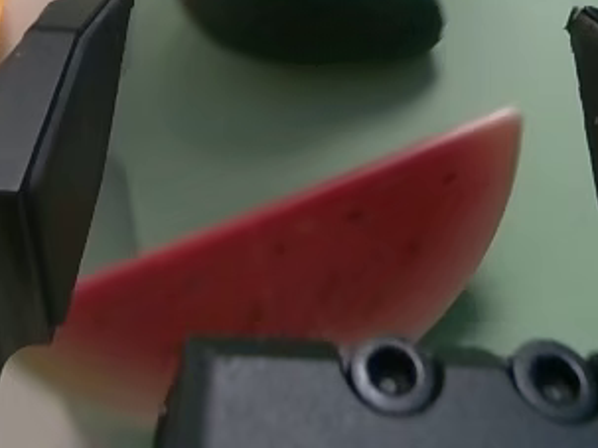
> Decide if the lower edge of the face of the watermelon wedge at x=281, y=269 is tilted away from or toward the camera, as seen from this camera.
away from the camera
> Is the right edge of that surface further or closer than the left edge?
further
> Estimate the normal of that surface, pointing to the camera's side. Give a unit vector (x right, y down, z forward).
x=0.26, y=0.58, z=-0.77
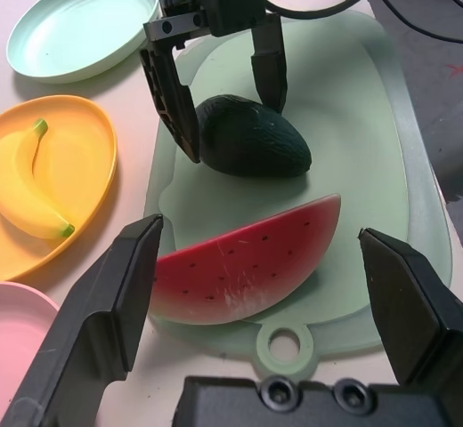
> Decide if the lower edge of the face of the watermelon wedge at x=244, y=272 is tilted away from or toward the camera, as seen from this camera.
away from the camera
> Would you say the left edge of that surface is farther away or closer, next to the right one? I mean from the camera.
closer
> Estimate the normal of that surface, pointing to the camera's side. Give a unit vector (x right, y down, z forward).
x=0.19, y=0.50, z=-0.84
